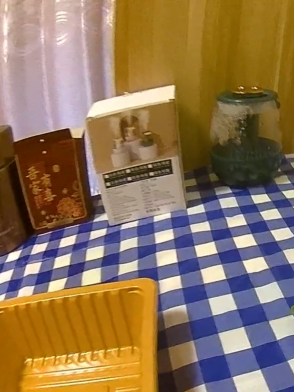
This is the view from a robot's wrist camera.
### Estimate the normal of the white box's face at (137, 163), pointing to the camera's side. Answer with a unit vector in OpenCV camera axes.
x=-0.04, y=0.44, z=-0.90

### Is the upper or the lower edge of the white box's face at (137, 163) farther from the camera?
Lower.

